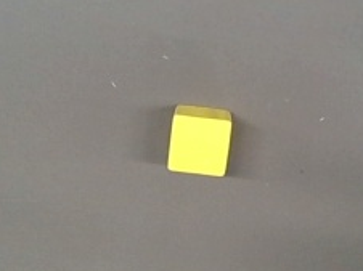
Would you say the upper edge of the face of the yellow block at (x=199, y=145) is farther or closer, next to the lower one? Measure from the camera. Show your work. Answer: Normal (right, down, forward): [-0.04, 0.21, -0.98]
Result: closer
